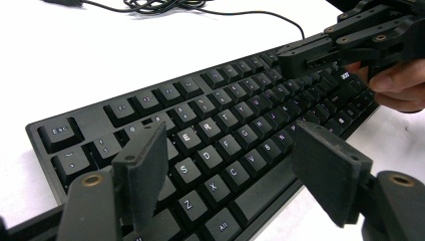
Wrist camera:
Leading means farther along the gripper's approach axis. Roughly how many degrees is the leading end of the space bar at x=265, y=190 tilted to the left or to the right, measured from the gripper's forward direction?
48 degrees right
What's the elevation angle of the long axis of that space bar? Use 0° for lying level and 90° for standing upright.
0 degrees
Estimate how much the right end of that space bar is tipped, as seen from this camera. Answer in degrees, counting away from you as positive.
37
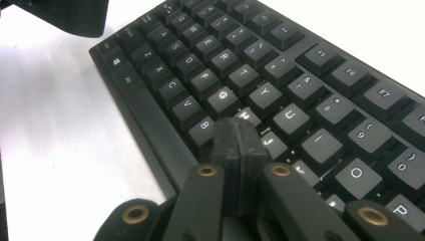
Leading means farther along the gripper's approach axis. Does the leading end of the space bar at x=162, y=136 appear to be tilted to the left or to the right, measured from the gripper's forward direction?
Left
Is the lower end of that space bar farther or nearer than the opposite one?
Nearer
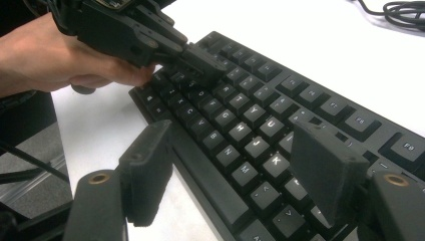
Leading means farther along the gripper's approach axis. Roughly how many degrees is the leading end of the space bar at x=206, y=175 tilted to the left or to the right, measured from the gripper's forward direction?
35 degrees left
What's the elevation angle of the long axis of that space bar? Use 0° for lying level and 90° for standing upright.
2 degrees
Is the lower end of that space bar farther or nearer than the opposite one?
Nearer
